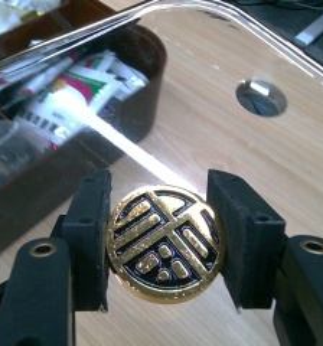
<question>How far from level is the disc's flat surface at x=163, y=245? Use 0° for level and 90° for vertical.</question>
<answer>7°</answer>
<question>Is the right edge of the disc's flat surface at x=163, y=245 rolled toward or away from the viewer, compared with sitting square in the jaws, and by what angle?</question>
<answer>toward by 3°</answer>
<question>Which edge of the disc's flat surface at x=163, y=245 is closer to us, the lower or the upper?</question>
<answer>lower</answer>
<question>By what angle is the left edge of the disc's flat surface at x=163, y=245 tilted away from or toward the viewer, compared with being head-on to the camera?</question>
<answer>toward by 3°</answer>
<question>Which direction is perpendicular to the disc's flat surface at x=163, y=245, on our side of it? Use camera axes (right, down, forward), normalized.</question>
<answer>[0.04, -0.48, -0.87]</answer>
